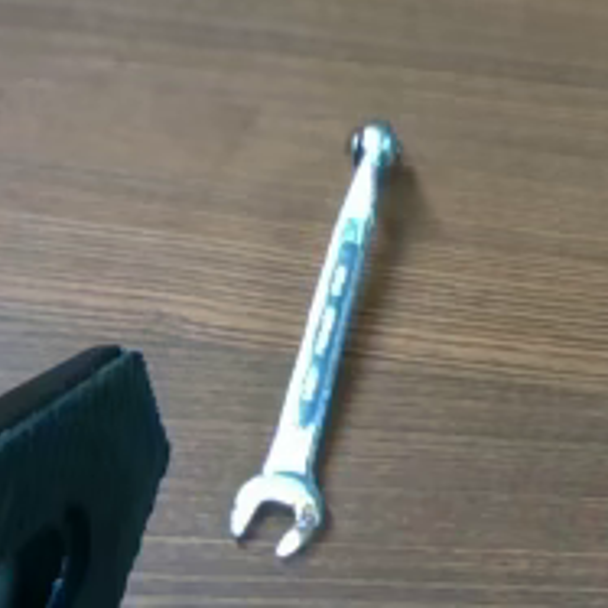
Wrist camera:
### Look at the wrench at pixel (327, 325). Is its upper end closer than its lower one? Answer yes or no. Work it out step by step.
Ends: upper (383, 122); lower (264, 555)
Axis, lower to upper (right, down, forward): [0.21, -0.79, 0.58]
Result: No.

